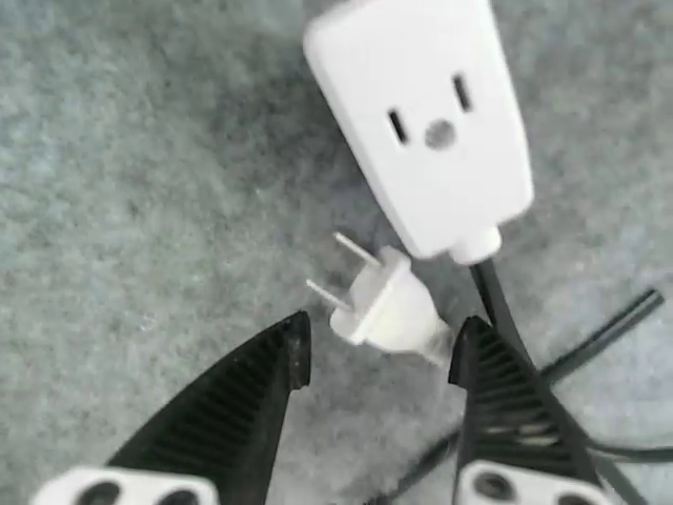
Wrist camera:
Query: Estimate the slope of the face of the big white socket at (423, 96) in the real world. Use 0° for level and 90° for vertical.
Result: 3°
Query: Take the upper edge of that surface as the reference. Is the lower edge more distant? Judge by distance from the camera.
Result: yes
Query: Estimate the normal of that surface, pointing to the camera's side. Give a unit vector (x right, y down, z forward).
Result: [0.01, 0.47, -0.88]
